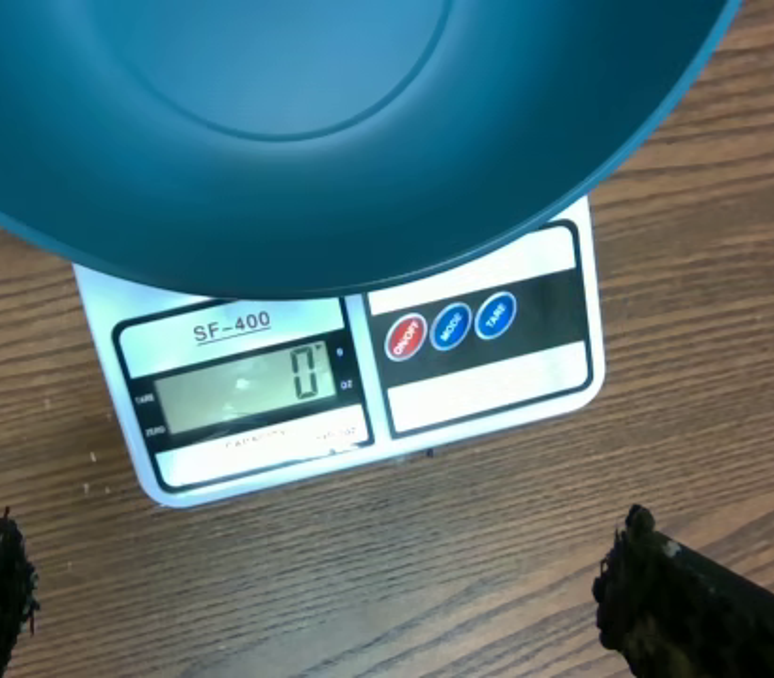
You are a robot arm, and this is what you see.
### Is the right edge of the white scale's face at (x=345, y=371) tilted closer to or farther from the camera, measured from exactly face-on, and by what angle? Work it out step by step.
Normal (right, down, forward): x=0.19, y=0.22, z=-0.96
Result: 8 deg farther

